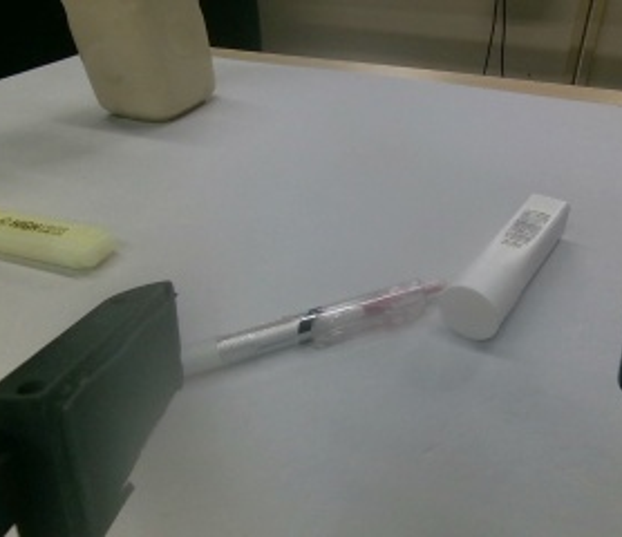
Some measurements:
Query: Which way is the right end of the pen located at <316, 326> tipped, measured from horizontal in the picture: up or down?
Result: up
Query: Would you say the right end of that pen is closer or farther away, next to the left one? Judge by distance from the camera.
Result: farther away
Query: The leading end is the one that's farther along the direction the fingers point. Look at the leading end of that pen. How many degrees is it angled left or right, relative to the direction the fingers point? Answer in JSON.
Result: {"direction": "right", "degrees": 72}
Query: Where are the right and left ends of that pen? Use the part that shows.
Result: <444, 293> and <181, 361>
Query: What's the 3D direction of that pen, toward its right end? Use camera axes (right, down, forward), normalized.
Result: [0.96, -0.22, 0.18]
